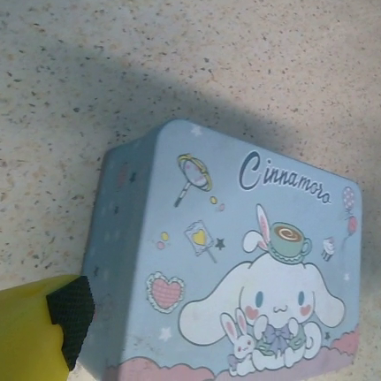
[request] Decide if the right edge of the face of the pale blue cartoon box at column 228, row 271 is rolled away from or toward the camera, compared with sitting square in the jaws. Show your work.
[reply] Normal (right, down, forward): (0.53, -0.06, -0.84)
Line between the fingertips: (0.98, 0.01, -0.20)
Result: Away from the camera
